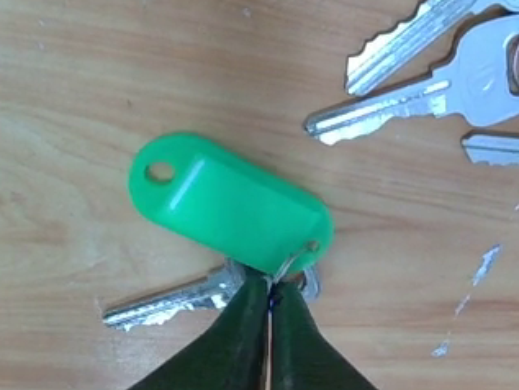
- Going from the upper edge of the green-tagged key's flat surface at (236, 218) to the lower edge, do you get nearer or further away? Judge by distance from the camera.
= Further away.
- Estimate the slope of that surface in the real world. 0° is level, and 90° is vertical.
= 5°.
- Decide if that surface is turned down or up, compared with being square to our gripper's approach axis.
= Up.
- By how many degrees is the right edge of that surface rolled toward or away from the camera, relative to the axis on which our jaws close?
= 9° away.
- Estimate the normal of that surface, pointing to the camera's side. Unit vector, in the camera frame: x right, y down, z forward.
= [0.11, 0.49, -0.87]
